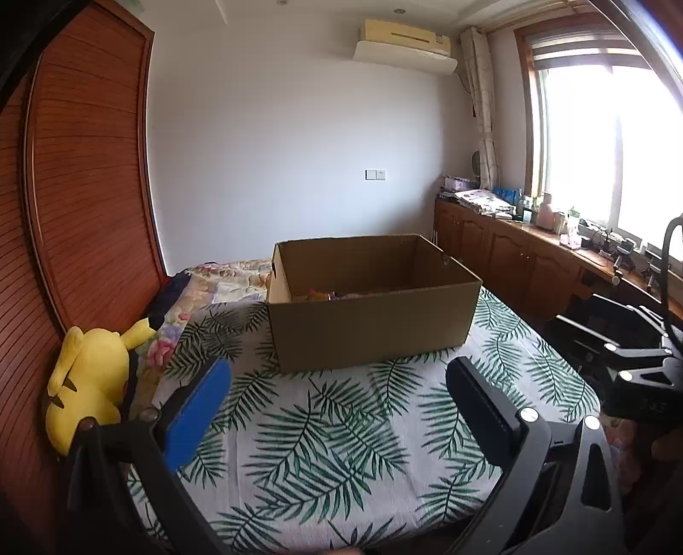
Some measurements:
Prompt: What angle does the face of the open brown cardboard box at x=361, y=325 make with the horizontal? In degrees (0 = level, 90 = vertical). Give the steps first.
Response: Normal (right, down, forward): [0.18, 0.47, -0.87]
Up: [-0.01, -0.90, -0.44]
Result: 88°

